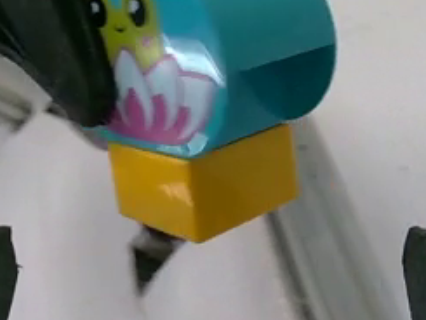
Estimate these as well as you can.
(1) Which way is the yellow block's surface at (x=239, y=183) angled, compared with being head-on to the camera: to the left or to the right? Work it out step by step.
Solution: Normal (right, down, forward): x=0.49, y=0.32, z=-0.81
Result: Right.
